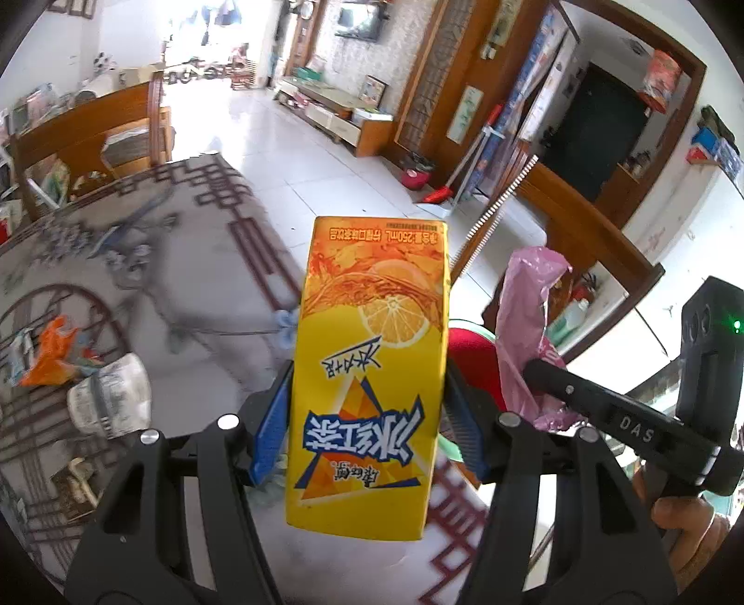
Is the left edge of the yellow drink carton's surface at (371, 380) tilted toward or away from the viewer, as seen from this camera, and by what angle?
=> 5 degrees away from the viewer
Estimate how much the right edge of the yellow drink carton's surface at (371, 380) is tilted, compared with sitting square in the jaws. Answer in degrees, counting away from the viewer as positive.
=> -6
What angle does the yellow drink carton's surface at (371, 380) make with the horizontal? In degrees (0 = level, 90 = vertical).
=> 31 degrees
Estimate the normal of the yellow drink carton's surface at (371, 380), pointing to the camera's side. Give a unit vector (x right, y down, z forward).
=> [-0.08, -0.23, -0.97]
